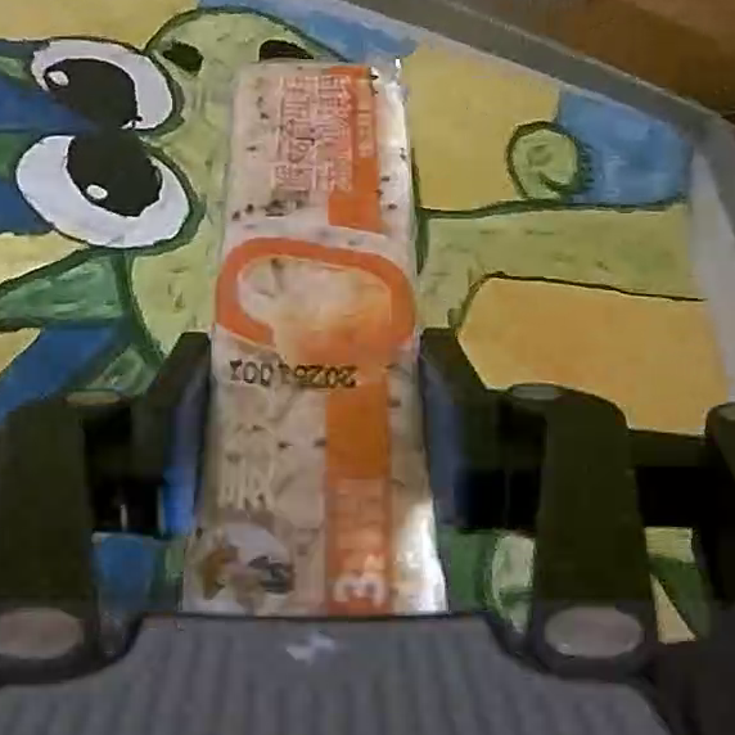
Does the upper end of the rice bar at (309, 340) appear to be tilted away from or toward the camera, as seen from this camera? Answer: away
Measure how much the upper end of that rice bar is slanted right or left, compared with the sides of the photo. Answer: left by 1°
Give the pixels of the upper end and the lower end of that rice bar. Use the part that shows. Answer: (304, 60) and (315, 618)
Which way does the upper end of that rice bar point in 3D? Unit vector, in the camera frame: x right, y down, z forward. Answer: x=-0.05, y=-0.90, z=0.42
